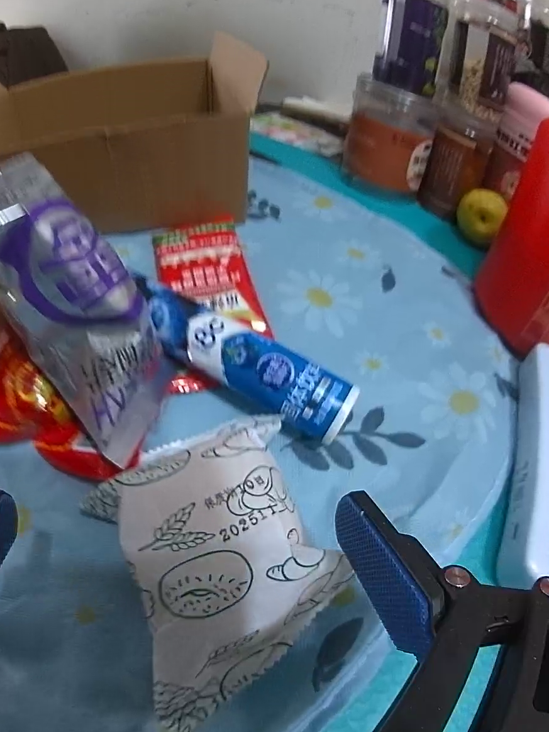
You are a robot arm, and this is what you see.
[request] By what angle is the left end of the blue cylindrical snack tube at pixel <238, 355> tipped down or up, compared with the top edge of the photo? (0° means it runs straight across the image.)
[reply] 31 deg up
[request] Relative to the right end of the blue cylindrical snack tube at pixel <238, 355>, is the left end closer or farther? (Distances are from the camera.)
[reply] Farther
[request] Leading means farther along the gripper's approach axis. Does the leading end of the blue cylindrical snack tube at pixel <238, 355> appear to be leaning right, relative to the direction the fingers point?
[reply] No
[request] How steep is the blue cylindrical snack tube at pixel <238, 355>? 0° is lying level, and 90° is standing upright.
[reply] 2 deg
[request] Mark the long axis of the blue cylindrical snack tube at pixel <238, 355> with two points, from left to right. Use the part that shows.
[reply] <127, 292> and <346, 422>
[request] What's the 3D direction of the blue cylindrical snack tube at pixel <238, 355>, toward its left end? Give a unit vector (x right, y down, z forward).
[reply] (-0.85, -0.50, 0.19)
